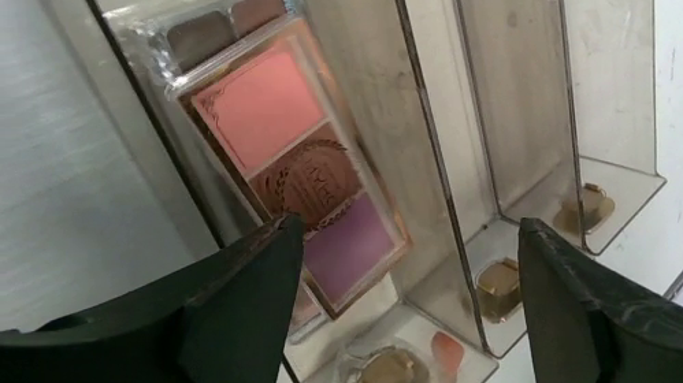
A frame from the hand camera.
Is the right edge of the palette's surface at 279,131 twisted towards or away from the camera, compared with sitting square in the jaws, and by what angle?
Away from the camera by 44°
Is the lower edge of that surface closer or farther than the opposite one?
Farther
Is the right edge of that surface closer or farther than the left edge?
Farther
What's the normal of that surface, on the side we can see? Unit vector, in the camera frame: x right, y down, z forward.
[0.57, 0.25, -0.78]
